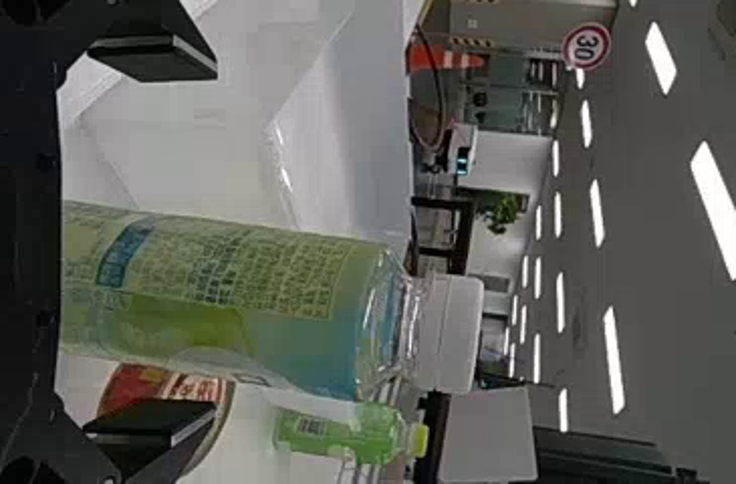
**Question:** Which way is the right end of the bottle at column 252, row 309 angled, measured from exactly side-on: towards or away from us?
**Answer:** towards

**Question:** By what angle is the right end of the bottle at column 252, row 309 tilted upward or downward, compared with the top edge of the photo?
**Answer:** 10° down

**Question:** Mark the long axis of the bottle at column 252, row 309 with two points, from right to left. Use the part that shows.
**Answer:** column 417, row 338 and column 38, row 272

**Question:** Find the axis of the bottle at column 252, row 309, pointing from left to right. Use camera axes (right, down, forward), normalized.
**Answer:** x=0.96, y=0.14, z=-0.25

